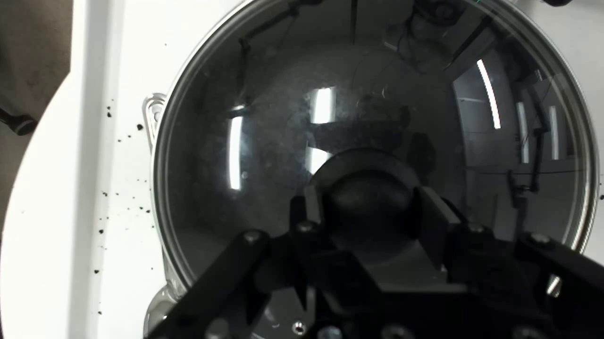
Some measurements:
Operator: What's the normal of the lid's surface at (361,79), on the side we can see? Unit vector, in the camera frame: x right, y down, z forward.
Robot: [-0.08, 0.11, -0.99]
